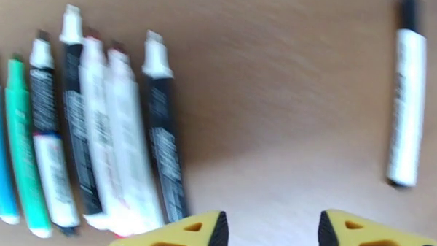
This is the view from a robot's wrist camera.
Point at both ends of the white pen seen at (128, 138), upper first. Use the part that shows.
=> (116, 42) and (151, 231)
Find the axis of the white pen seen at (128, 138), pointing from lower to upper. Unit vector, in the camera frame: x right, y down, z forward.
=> (-0.19, -0.98, 0.02)
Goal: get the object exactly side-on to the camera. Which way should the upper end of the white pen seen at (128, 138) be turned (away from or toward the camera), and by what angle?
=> turn it 1 degree toward the camera
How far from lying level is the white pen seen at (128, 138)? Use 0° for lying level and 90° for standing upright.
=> 1 degree
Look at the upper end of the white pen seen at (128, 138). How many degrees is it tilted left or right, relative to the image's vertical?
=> 10 degrees left
